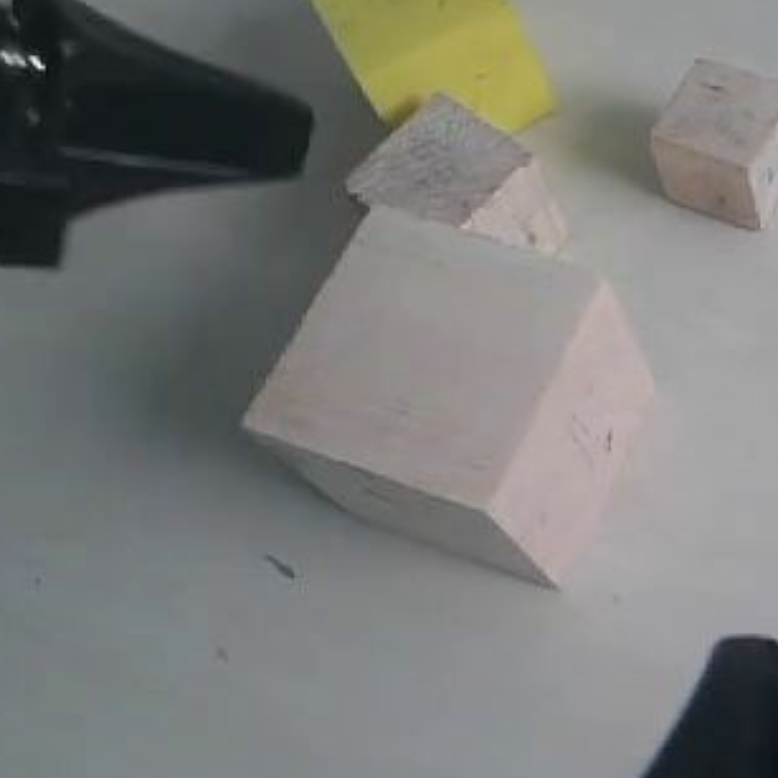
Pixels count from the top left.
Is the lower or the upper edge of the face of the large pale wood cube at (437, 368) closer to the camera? lower
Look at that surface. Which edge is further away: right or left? left
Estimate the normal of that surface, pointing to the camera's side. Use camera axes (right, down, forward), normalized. x=-0.39, y=-0.38, z=-0.84
